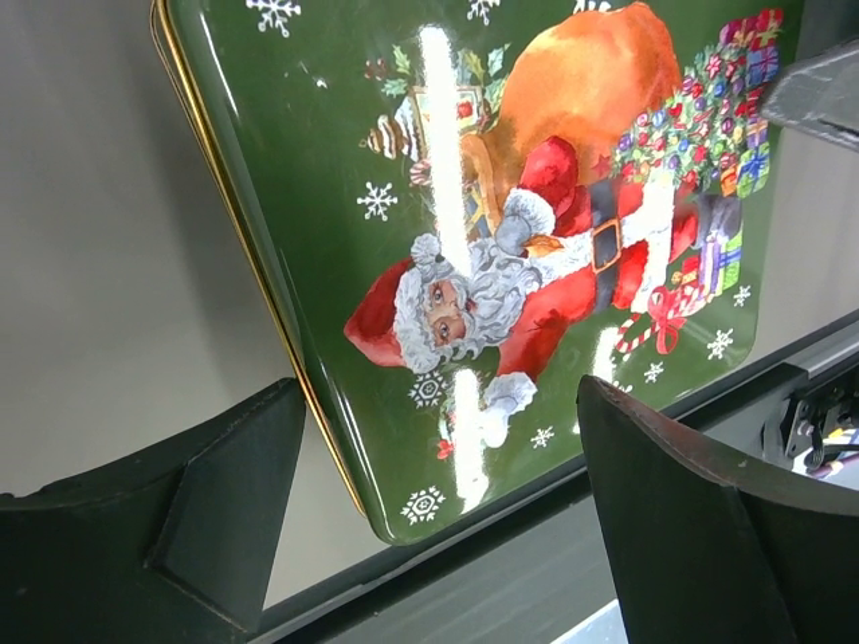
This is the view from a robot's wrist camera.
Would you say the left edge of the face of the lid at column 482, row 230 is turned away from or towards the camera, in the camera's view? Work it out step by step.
Normal (right, down, forward): x=0.41, y=0.36, z=-0.83
Result: Towards.
